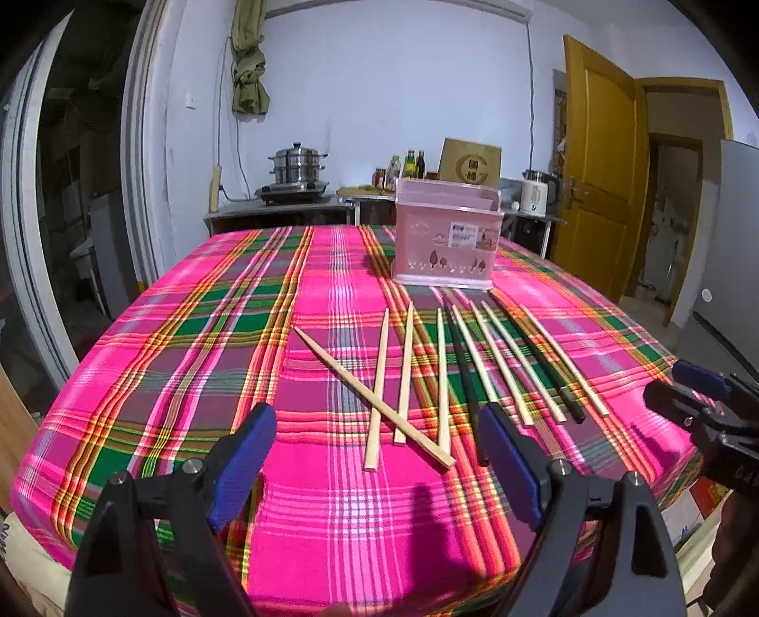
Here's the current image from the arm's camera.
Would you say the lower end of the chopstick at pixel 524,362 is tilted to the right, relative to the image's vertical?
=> Yes
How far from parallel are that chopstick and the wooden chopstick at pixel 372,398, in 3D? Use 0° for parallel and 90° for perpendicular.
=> 36°
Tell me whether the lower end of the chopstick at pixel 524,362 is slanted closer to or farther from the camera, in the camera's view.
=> Closer to the camera
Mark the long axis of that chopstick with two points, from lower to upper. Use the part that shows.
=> 562,423 and 481,303
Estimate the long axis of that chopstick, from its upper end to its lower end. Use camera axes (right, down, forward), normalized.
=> [0.06, 0.47, -0.88]
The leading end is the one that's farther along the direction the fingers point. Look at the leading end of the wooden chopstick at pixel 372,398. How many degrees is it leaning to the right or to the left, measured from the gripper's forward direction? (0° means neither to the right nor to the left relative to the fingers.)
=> 40° to the left
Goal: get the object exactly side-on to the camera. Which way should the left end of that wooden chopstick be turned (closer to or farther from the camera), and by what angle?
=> Turn it 39° closer to the camera
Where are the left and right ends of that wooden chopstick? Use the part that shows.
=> 293,326 and 453,465
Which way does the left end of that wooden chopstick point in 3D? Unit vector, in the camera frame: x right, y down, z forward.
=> [-0.64, -0.35, 0.68]
